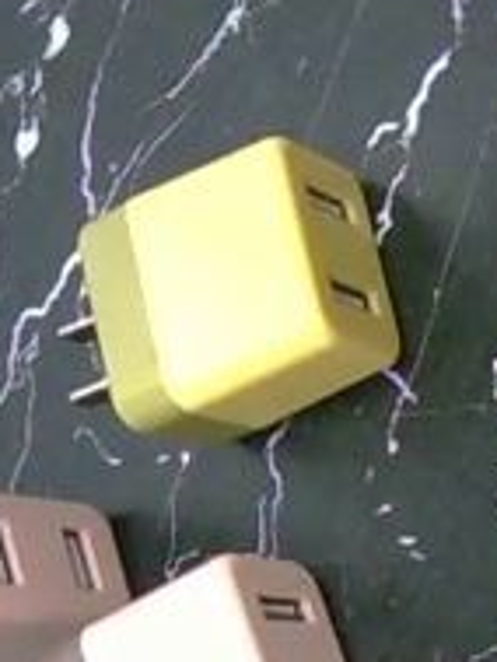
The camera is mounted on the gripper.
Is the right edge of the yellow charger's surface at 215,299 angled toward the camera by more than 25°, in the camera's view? yes
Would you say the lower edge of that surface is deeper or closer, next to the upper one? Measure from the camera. closer
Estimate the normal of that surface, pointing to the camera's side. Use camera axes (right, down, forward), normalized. x=-0.60, y=-0.19, z=-0.77
